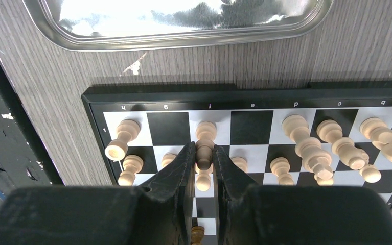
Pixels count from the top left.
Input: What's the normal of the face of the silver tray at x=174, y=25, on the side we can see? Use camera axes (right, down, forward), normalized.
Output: [-0.06, 0.54, -0.84]
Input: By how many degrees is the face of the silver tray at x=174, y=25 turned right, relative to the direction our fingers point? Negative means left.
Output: -1
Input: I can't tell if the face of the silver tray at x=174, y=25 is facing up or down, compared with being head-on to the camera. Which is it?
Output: Down
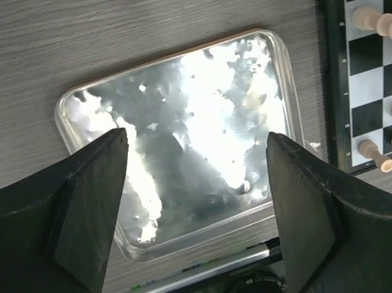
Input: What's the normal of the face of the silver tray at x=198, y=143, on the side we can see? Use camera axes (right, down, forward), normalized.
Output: [0.20, 0.51, -0.83]
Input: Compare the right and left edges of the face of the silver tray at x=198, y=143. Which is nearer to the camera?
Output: Left
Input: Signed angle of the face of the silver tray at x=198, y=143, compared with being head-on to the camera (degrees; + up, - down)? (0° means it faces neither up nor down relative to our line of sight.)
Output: -31
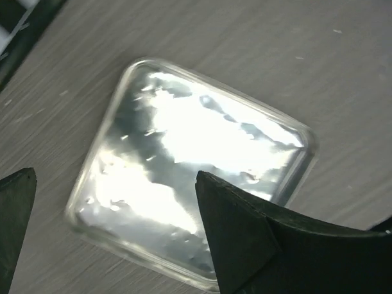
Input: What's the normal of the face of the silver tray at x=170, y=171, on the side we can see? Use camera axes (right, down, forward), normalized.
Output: [0.18, 0.22, -0.96]
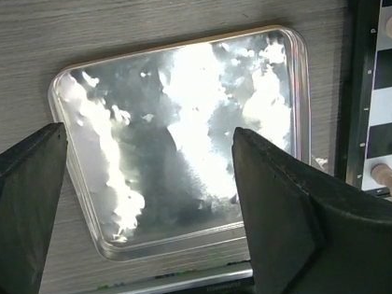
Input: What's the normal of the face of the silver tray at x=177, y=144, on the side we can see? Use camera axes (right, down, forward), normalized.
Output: [0.19, 0.54, -0.82]
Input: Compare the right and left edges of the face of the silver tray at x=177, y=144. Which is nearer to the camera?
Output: Left
